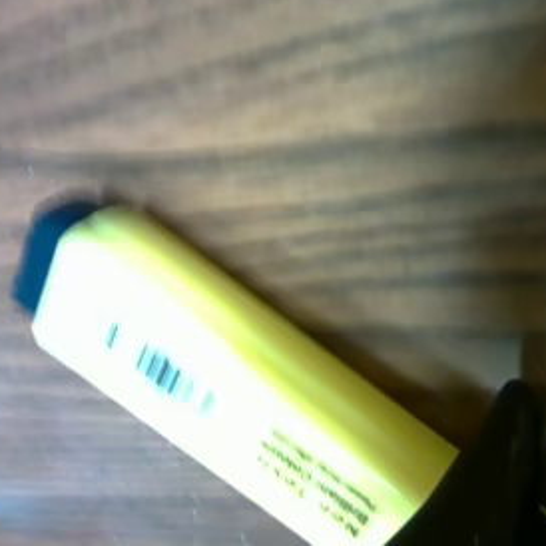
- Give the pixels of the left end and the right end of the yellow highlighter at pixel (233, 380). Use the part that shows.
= (27, 224) and (415, 518)
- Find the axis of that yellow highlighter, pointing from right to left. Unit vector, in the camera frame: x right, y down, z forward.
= x=-0.73, y=-0.60, z=0.33
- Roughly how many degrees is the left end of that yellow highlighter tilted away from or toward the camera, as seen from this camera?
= Away from the camera by 18 deg.
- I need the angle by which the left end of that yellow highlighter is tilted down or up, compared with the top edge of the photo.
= Up by 37 deg.
